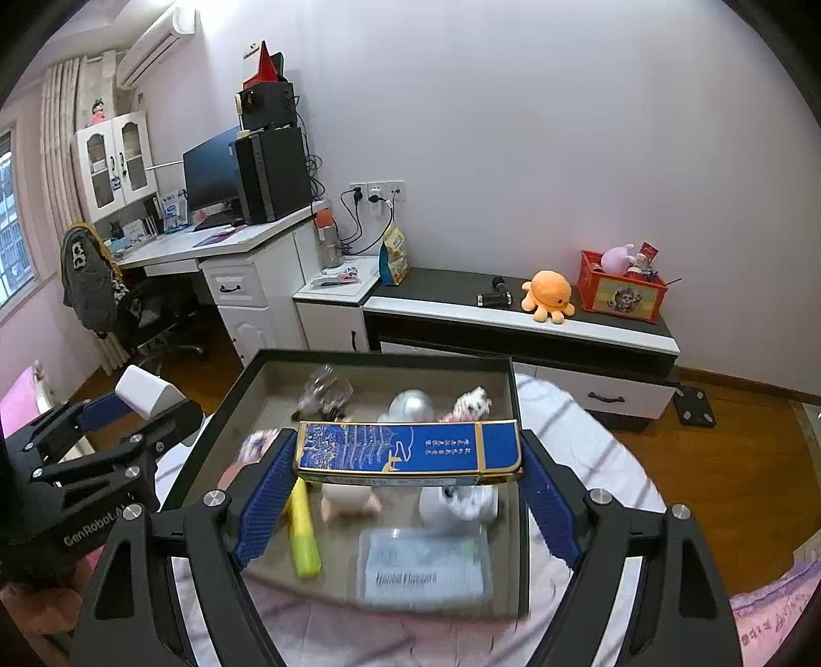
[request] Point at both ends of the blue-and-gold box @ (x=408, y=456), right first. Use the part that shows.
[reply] (x=520, y=450) and (x=294, y=452)
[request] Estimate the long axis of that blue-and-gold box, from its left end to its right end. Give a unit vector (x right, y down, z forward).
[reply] (1.00, -0.03, -0.02)
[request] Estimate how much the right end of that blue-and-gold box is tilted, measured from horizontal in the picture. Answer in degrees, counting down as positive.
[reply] -1
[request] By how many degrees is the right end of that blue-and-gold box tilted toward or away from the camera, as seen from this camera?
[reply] 2° toward
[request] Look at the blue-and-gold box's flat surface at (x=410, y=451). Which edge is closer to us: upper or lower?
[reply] lower
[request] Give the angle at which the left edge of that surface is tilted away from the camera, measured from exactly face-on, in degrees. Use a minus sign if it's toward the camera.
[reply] 2
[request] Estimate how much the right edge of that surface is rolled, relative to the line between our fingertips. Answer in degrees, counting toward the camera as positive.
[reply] 3
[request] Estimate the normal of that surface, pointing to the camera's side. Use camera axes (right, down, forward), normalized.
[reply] (-0.04, -0.69, -0.72)
